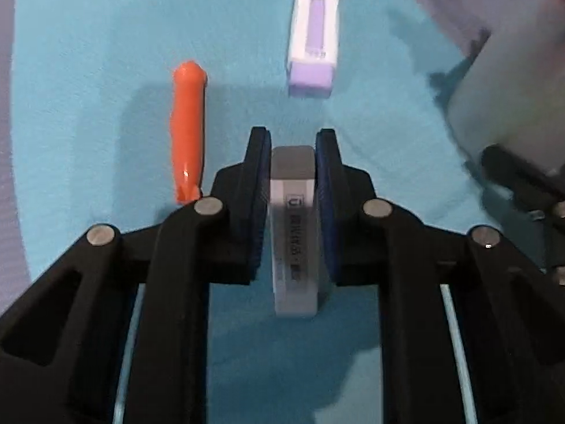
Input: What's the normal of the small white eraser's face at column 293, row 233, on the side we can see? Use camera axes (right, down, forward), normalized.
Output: x=-0.09, y=0.15, z=-0.98
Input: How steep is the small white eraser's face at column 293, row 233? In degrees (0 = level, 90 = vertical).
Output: 22°
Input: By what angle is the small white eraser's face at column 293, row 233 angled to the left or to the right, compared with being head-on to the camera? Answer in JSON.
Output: {"direction": "left", "degrees": 3}
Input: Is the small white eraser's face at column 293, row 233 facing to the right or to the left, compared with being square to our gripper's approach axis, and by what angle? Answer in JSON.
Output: {"direction": "left", "degrees": 4}
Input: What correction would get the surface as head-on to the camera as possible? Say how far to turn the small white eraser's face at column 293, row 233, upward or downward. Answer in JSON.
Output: {"turn": "up", "degrees": 12}
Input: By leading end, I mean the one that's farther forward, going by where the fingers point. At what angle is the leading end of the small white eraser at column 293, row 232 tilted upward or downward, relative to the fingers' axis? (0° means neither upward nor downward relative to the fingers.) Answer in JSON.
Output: {"direction": "up", "degrees": 57}
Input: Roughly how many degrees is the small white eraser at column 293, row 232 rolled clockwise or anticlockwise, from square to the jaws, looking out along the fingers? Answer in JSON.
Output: {"direction": "anticlockwise", "degrees": 1}
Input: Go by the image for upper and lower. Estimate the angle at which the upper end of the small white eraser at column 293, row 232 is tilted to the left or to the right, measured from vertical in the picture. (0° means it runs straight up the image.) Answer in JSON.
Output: {"direction": "left", "degrees": 1}
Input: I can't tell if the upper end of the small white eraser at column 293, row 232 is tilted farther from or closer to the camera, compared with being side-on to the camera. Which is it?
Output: Closer
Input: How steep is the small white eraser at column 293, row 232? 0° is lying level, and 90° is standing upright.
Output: 20°
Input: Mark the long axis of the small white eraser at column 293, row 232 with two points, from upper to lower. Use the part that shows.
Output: column 292, row 146 and column 294, row 316
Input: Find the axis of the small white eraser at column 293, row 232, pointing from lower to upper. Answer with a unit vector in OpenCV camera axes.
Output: x=-0.01, y=-0.99, z=-0.14
